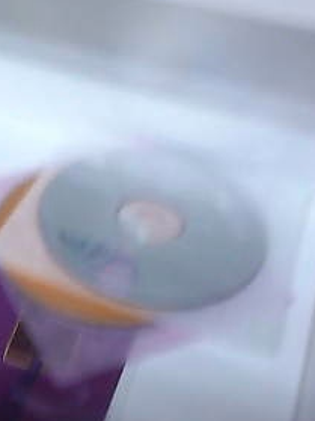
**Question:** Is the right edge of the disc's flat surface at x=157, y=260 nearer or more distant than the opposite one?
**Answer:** More distant.

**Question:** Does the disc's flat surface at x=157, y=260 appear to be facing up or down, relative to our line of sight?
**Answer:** Up.

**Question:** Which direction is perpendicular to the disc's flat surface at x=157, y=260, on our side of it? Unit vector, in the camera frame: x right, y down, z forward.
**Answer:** (0.13, -0.70, -0.70)

